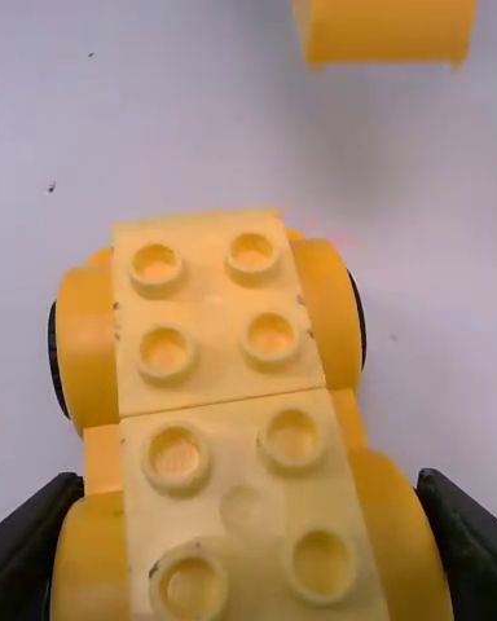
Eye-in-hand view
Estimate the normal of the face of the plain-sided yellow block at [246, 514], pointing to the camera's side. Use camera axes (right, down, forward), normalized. x=0.04, y=-0.52, z=-0.85
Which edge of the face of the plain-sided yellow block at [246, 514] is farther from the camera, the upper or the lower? Upper
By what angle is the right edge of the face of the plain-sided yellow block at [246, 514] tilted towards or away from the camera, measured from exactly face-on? 2 deg away
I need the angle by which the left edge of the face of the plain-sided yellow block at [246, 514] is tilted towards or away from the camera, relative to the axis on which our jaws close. 3 deg towards
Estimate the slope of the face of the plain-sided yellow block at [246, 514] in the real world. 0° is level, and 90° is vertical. 3 deg
